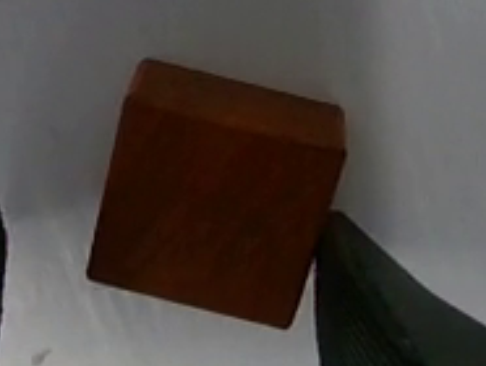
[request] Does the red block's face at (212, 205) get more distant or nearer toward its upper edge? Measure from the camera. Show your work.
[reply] Normal (right, down, forward): (-0.07, 0.46, -0.89)
Result: Nearer.
